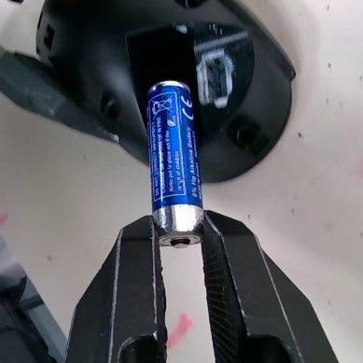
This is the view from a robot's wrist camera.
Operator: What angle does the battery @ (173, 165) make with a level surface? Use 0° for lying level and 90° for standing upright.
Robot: 16 degrees
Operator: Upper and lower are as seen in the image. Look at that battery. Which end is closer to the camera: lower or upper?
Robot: Lower
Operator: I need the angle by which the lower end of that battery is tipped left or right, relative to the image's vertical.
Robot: 4 degrees right
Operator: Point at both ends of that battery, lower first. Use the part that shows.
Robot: (179, 247) and (166, 80)
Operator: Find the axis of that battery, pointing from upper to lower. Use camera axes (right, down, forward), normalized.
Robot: [0.08, 0.89, -0.44]
